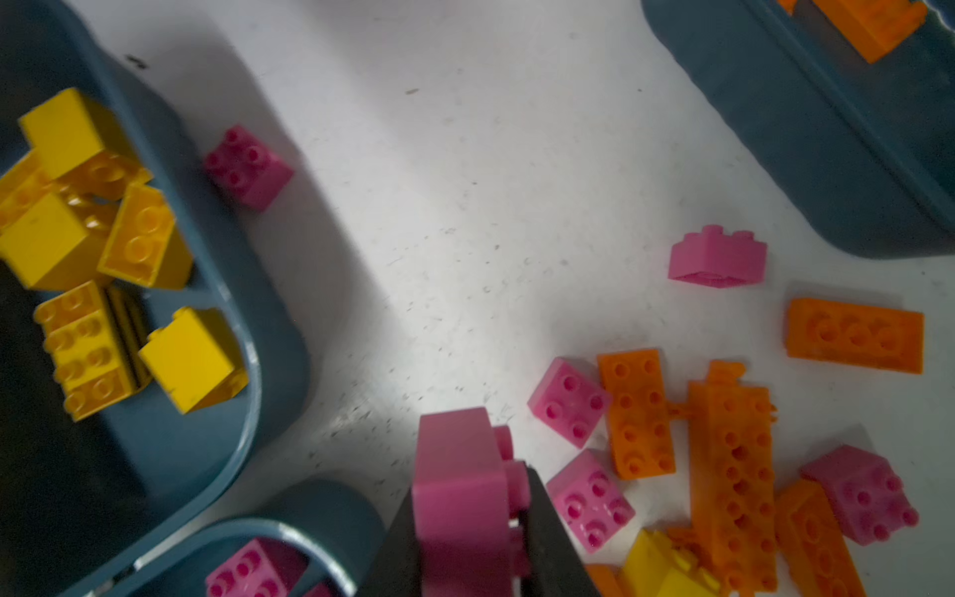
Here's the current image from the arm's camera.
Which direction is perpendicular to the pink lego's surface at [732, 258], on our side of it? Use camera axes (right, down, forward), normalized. x=-0.01, y=-0.03, z=-1.00
